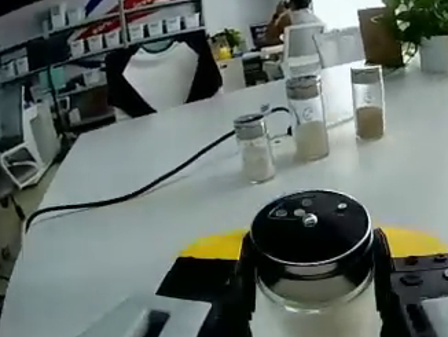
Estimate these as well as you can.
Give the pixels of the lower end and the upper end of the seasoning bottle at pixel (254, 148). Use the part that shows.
(261, 182) and (248, 114)

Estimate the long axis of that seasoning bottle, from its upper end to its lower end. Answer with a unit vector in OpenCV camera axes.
[0.20, 0.89, 0.40]

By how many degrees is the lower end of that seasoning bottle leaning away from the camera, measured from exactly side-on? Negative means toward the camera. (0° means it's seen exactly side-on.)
21

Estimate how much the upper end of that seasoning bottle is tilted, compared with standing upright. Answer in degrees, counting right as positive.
2

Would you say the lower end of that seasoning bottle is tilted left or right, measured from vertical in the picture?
right

